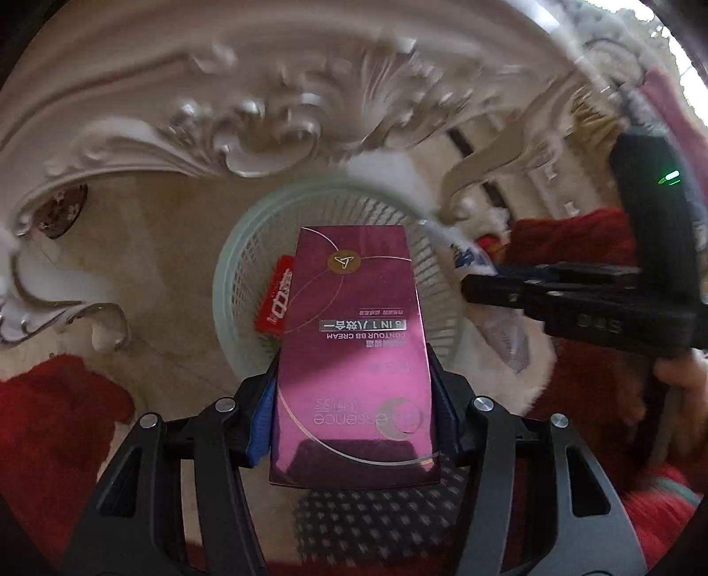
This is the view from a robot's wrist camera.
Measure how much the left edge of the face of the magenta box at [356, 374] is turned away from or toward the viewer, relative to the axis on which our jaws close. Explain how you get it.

Normal (right, down, forward): x=-0.06, y=-0.60, z=-0.80
Line between the fingertips: x=1.00, y=0.01, z=0.01
Result: 4 degrees away from the viewer

